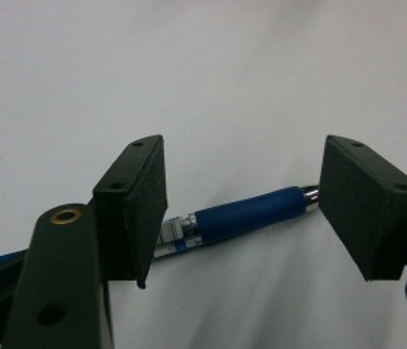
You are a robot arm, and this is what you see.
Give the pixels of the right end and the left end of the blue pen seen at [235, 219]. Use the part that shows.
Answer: [320, 194] and [151, 243]
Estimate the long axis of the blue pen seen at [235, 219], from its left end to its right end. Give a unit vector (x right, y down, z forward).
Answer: (0.96, -0.27, 0.04)
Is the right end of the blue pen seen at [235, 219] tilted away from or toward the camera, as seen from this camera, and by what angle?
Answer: 6° away.
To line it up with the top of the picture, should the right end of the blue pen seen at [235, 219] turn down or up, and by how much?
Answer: Turn it 16° down.
